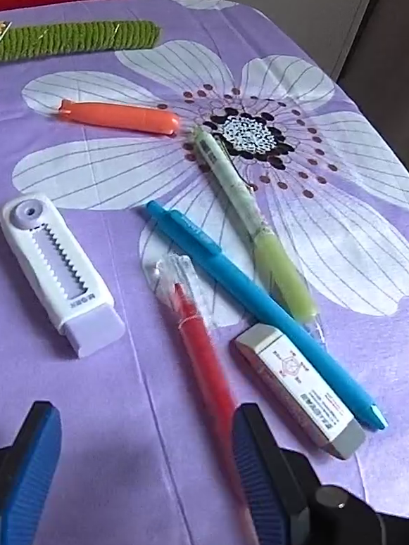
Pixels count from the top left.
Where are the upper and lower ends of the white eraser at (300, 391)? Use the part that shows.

(247, 327) and (351, 455)

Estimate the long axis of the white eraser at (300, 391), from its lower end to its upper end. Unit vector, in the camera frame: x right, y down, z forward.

[-0.62, -0.72, 0.32]

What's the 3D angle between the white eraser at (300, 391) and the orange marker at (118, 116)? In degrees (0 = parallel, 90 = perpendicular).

47°.

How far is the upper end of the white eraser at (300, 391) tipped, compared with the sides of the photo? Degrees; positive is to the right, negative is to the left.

-39

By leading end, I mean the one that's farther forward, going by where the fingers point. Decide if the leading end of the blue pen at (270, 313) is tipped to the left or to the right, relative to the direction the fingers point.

Left.

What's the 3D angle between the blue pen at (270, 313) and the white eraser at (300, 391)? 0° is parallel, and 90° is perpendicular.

7°.

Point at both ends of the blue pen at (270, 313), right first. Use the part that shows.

(386, 427) and (148, 203)

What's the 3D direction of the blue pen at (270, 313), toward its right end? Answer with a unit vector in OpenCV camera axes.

[0.71, 0.65, -0.26]

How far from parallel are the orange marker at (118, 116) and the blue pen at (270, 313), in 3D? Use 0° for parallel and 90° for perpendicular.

40°.

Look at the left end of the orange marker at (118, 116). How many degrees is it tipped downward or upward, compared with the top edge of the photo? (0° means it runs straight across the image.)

Up by 7°.

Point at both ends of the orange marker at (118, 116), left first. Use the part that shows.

(57, 110) and (179, 125)

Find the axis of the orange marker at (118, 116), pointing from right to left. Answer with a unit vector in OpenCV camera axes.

[-0.98, -0.16, -0.13]

